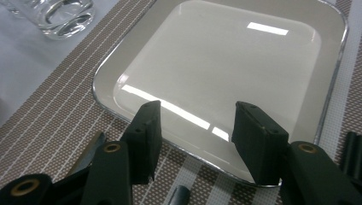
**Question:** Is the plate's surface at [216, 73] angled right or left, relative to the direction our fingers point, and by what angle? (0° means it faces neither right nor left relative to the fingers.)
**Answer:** left by 13 degrees

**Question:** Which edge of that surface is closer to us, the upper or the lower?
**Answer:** the lower edge

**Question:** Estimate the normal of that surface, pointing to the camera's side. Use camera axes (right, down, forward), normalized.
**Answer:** [-0.15, -0.44, -0.88]

